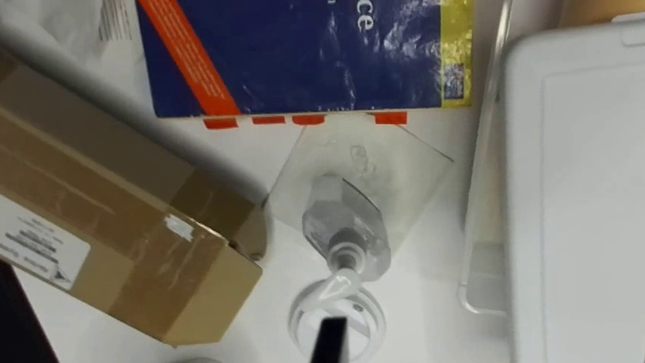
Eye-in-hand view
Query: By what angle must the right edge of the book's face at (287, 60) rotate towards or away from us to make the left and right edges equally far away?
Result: Turn it 5 degrees away from us.
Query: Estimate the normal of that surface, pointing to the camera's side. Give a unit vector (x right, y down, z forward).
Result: [-0.03, 0.19, -0.98]
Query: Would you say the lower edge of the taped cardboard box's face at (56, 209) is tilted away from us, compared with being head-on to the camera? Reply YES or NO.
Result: YES
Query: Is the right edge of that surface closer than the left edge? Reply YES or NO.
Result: YES
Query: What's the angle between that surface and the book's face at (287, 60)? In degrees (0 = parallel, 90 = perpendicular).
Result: 8 degrees.
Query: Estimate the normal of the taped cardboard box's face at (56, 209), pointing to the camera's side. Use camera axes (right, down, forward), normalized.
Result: [-0.12, 0.30, -0.95]
